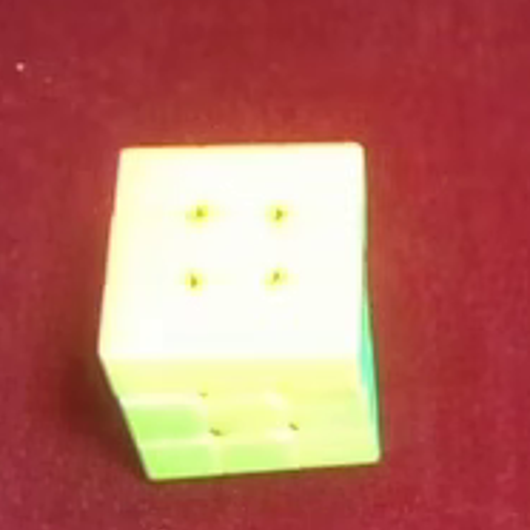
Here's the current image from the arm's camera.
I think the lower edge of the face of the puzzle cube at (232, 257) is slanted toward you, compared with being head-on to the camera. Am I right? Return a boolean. True
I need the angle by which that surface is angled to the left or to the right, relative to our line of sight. 9° left
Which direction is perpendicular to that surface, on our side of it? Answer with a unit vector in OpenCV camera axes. (-0.11, -0.58, -0.81)
